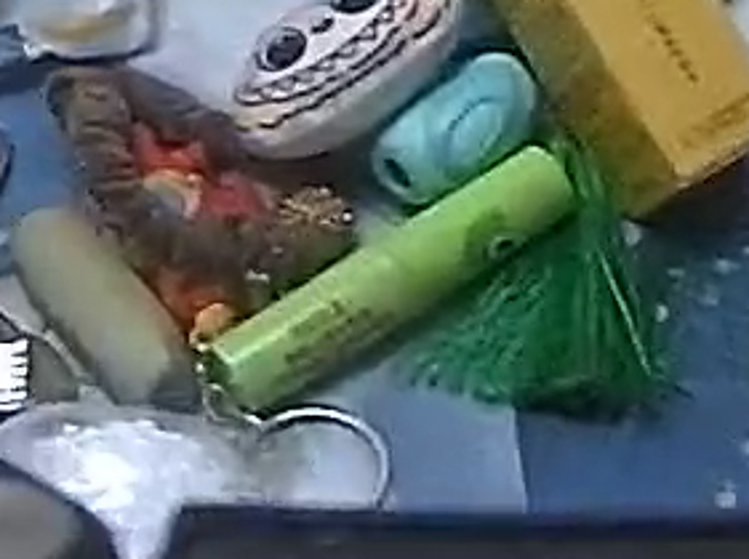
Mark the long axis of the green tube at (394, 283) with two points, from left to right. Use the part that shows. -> (223, 395) and (563, 167)
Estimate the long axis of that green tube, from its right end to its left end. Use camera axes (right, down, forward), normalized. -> [-0.79, 0.55, -0.26]
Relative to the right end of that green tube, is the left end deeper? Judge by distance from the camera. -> no
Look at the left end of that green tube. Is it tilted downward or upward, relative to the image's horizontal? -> downward
